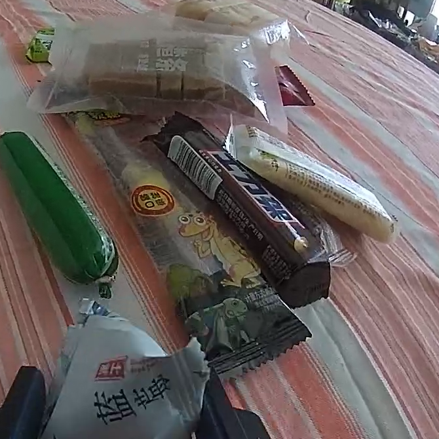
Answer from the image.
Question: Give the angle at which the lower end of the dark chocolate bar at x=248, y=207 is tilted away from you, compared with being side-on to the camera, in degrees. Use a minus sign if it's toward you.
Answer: -22

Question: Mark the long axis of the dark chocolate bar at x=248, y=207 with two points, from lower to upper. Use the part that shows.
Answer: x=324, y=298 and x=165, y=121

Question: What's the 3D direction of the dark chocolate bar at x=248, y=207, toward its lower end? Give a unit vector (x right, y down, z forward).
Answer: (0.61, 0.70, -0.37)

